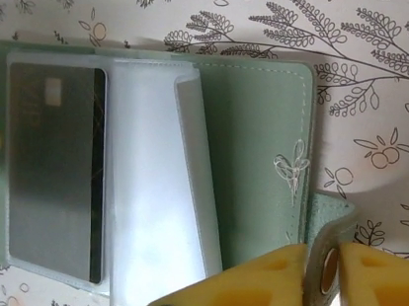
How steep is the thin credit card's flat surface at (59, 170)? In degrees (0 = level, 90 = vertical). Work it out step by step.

Normal (right, down, forward): x=-0.61, y=0.15, z=-0.78
Up: x=-0.62, y=0.11, z=-0.78
Result: 2°

